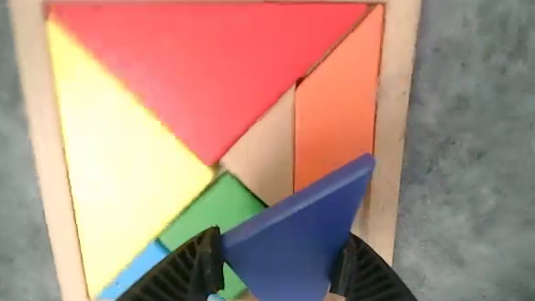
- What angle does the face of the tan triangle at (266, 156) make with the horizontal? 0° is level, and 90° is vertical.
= 1°
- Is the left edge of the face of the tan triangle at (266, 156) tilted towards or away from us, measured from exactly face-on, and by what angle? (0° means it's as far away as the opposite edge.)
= 1° away
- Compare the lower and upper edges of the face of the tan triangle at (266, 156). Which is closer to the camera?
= Upper
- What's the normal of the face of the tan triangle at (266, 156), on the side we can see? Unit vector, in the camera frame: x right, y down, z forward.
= [-0.01, 0.25, -0.97]
